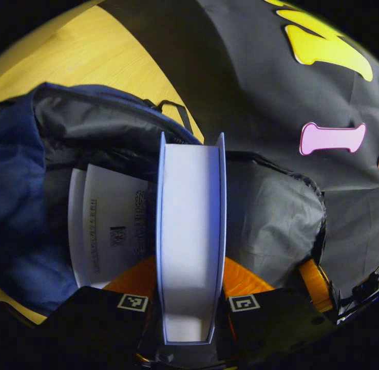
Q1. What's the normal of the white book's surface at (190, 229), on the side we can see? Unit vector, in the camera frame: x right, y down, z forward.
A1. [0.03, -0.18, -0.98]

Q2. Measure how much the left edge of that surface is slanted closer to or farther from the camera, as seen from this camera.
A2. closer by 2°

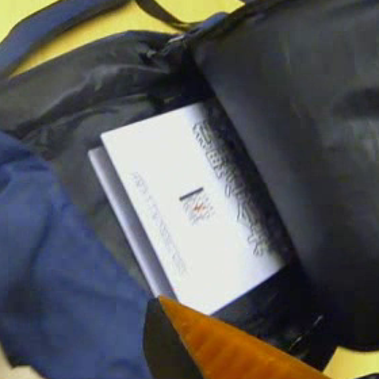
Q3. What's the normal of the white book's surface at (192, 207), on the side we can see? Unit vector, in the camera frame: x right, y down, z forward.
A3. [0.50, -0.23, -0.84]

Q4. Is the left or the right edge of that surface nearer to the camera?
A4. left

